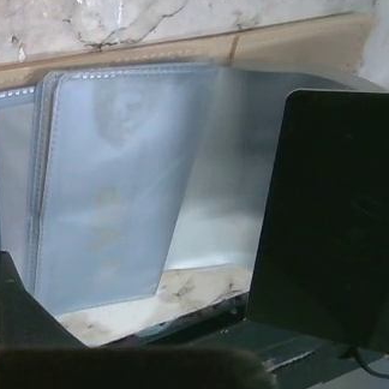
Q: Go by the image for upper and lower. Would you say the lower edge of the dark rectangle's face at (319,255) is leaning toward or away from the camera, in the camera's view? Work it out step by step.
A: Normal (right, down, forward): [-0.23, 0.41, -0.88]
Result: Away
